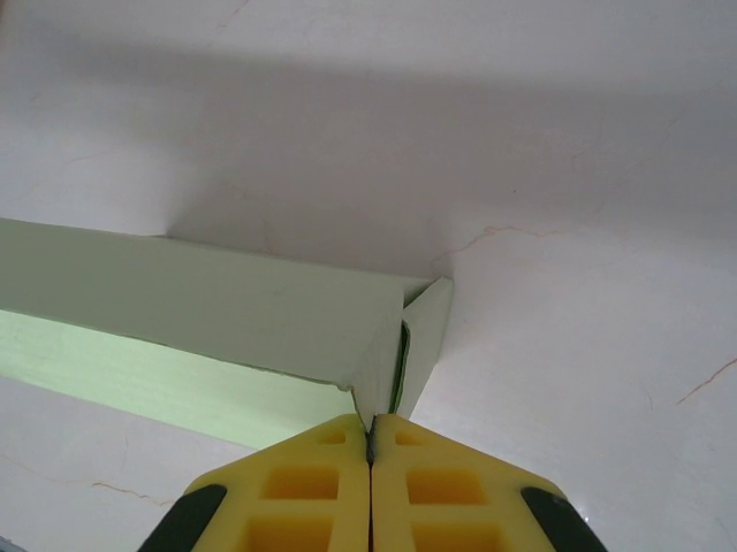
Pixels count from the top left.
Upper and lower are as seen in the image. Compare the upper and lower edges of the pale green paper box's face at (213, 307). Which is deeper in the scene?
the upper edge
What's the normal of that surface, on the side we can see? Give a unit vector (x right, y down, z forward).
(0.00, -0.88, -0.48)
